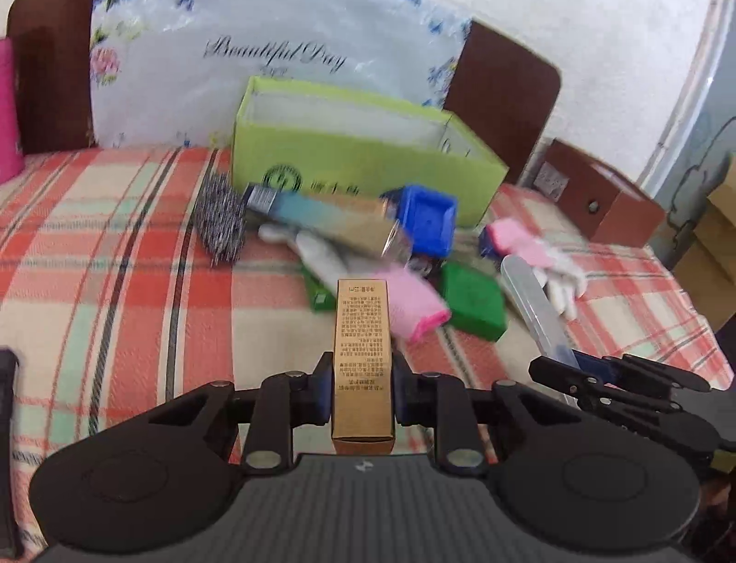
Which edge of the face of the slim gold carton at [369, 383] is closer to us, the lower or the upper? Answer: Lower.
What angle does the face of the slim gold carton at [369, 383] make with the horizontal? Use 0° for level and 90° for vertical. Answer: 19°.
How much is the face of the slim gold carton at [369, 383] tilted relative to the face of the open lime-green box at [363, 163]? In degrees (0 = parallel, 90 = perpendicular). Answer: 84°.
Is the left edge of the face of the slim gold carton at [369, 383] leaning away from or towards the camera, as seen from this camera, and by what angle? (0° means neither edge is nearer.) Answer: 3° away.
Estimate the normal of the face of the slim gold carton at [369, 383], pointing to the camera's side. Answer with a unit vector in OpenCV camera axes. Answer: [-0.05, -0.70, -0.71]
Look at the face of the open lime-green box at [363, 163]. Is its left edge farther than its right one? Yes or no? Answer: No.
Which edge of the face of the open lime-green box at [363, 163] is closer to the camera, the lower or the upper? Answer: Upper.
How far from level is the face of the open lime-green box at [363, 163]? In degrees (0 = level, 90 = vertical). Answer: 88°.
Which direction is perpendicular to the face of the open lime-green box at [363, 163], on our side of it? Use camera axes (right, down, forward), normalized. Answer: [0.19, 0.76, -0.62]
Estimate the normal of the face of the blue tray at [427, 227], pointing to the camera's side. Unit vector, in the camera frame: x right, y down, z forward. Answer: [0.44, 0.00, -0.90]
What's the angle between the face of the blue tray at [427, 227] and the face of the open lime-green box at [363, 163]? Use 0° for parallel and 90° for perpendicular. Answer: 50°.
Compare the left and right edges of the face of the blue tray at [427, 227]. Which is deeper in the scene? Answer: Right.
